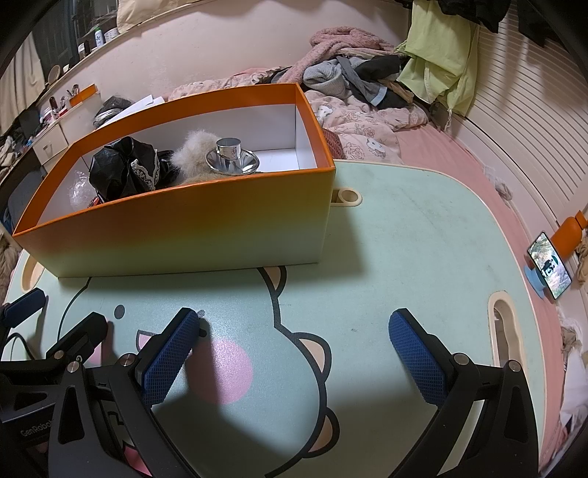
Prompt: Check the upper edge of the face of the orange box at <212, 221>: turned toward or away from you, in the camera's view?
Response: toward

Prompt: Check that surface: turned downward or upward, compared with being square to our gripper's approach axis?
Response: down

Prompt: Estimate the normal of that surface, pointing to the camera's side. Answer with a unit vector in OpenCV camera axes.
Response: (0.11, 0.80, -0.59)

